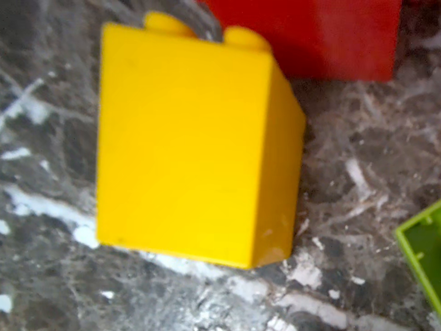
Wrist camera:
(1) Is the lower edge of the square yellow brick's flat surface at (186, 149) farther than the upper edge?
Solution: No
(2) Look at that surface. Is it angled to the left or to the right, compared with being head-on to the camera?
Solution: Left
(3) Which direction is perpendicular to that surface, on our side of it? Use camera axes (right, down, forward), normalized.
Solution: (-0.42, -0.16, -0.89)
